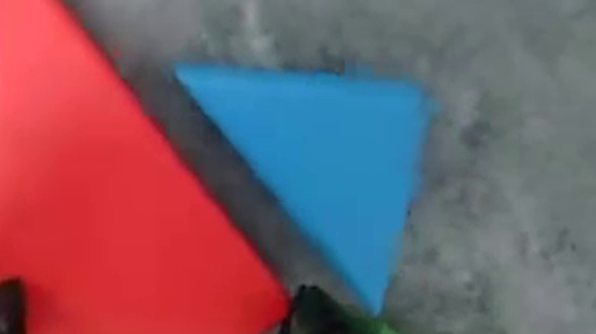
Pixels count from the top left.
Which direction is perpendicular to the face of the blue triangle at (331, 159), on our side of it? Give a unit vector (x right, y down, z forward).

x=0.24, y=0.33, z=-0.91

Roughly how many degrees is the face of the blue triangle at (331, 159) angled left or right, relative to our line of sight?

17 degrees right

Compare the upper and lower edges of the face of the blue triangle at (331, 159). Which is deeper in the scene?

Lower

